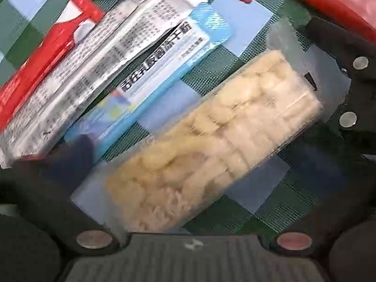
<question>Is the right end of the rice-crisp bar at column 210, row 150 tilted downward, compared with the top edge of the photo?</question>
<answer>No.</answer>
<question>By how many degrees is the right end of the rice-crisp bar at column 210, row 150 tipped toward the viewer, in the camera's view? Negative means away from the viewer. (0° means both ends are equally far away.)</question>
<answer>4</answer>
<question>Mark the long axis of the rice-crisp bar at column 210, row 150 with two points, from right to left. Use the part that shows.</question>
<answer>column 300, row 74 and column 116, row 220</answer>
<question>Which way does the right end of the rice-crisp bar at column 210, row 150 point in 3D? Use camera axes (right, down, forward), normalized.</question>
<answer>x=0.78, y=-0.62, z=-0.10</answer>
